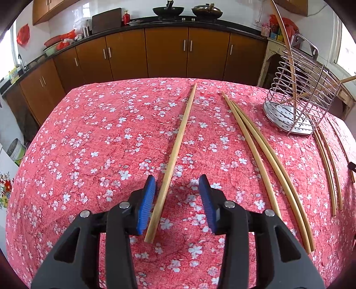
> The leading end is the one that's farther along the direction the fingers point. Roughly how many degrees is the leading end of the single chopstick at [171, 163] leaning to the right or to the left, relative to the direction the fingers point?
16 degrees right
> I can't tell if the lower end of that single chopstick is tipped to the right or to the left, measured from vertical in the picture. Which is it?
left
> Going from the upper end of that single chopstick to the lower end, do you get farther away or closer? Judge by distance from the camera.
closer
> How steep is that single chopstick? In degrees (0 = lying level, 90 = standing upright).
0 degrees
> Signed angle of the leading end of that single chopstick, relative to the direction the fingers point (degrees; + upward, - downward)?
36
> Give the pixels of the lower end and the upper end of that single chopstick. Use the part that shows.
[148, 243] and [195, 83]
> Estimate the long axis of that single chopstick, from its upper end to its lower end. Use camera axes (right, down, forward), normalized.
[-0.22, 0.76, -0.61]
